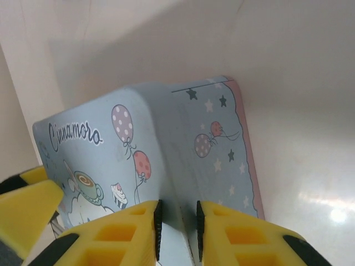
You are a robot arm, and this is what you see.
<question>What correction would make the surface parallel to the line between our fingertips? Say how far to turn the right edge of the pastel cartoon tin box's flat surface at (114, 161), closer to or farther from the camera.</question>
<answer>Turn it farther from the camera by 41 degrees</answer>
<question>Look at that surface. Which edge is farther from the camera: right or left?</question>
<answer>Left</answer>
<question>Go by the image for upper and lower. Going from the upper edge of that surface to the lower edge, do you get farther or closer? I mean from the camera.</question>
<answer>Farther</answer>
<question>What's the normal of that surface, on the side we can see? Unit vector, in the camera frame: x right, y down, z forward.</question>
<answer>x=-0.66, y=0.26, z=-0.71</answer>
